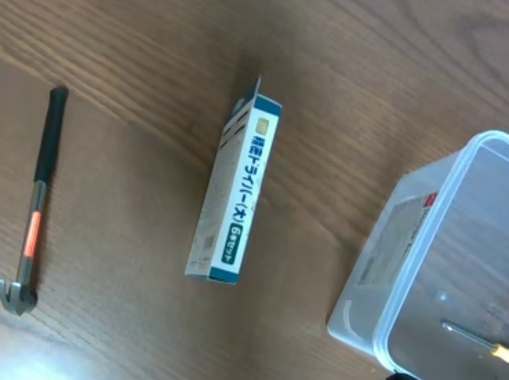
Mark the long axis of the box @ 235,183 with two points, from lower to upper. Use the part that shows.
207,280 and 265,80
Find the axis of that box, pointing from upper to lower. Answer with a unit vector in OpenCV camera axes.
(-0.26, 0.95, -0.20)
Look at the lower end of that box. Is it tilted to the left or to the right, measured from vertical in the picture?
Left.
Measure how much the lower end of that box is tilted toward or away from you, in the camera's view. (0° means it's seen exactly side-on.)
12 degrees toward.
